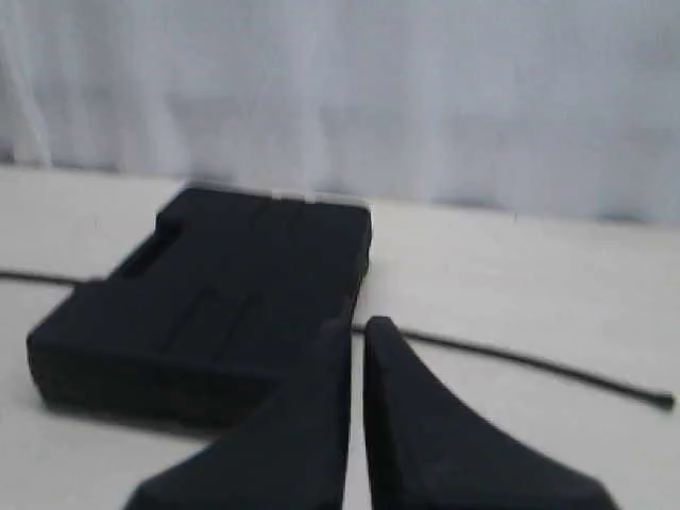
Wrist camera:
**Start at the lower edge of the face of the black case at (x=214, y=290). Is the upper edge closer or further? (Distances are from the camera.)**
Further

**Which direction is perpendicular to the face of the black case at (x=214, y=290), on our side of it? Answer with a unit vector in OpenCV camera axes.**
x=0.05, y=-0.85, z=-0.53

